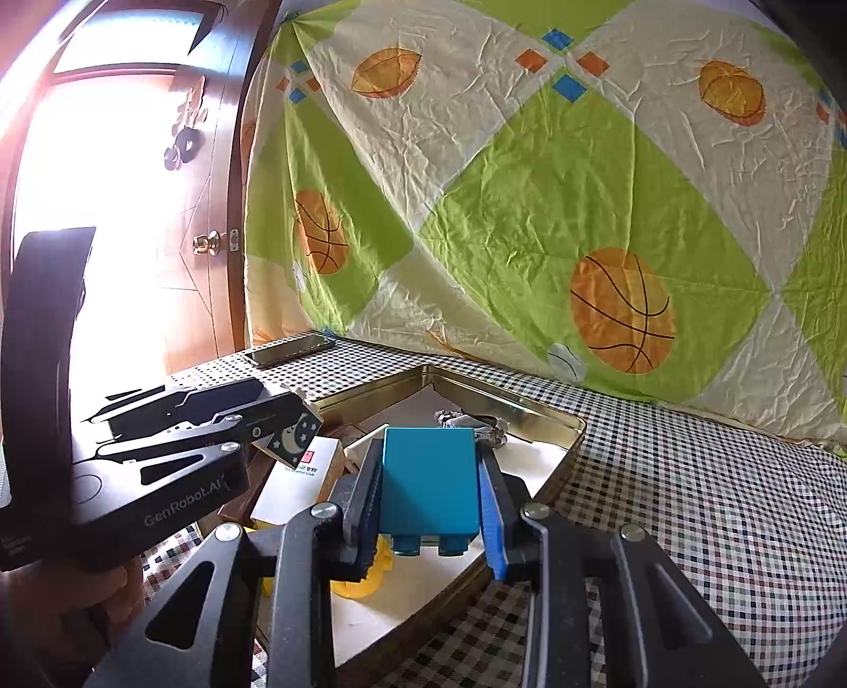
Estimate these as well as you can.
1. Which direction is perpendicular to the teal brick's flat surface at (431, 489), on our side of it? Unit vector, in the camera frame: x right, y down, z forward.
[-0.07, -0.62, -0.78]
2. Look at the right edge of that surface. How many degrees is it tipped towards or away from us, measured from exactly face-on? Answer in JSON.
{"direction": "towards", "degrees": 3}
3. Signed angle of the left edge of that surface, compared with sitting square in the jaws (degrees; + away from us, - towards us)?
4
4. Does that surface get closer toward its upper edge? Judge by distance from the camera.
no
